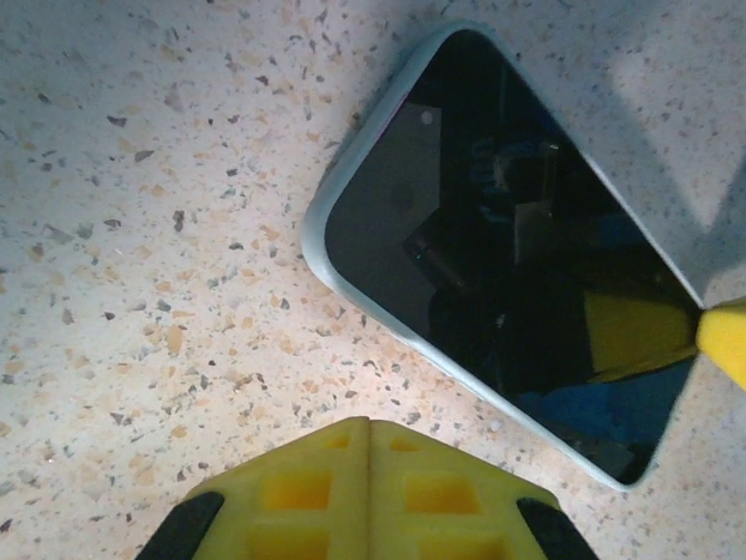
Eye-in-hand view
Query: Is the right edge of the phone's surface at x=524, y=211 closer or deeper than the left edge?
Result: Deeper
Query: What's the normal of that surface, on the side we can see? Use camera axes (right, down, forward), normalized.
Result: (0.44, 0.09, -0.89)
